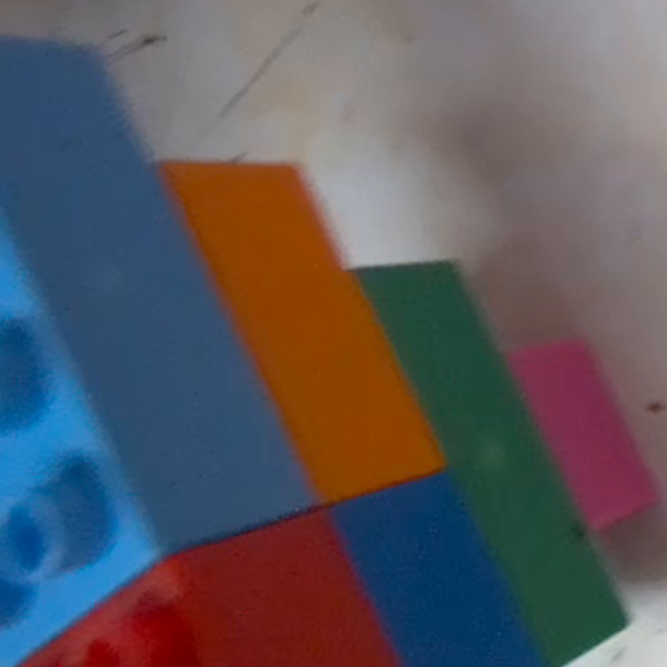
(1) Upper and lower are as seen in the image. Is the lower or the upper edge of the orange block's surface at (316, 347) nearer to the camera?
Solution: Lower
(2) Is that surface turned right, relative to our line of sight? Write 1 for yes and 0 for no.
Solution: 1
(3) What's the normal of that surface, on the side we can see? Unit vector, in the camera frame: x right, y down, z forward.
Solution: x=0.40, y=-0.44, z=-0.81
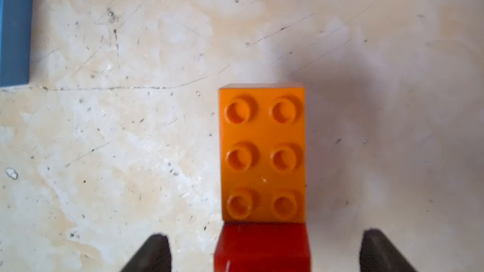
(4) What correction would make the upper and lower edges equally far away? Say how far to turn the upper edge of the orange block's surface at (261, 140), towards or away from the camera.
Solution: Turn it away from the camera by 12 degrees
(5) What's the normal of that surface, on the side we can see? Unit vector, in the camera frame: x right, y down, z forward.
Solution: x=-0.07, y=0.20, z=-0.98
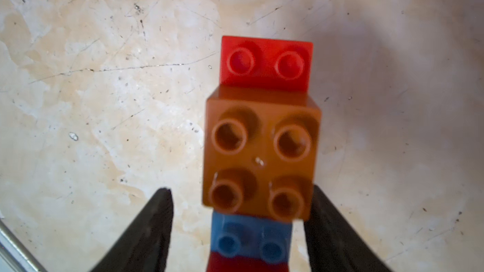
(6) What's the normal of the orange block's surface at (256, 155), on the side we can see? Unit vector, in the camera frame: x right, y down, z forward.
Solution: x=-0.06, y=0.36, z=-0.93
